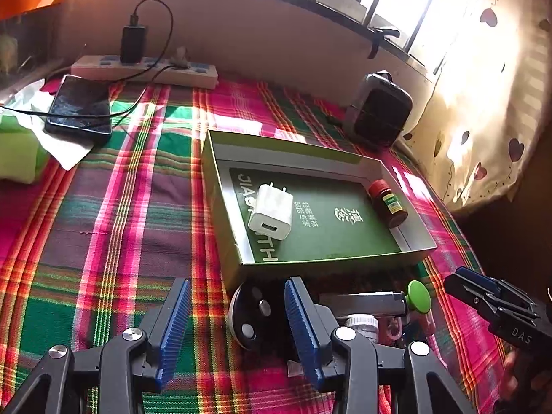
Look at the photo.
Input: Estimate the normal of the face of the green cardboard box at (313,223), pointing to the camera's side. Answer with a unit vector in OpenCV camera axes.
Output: (0.38, -0.67, -0.64)
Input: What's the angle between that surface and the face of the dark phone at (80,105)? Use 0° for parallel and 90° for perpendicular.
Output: 19 degrees
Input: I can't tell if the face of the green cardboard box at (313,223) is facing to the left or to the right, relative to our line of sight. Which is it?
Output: right
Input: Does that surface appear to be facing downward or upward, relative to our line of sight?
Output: up
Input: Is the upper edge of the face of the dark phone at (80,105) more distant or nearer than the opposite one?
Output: more distant
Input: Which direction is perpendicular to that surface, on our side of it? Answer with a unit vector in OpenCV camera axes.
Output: (0.60, -0.69, -0.40)
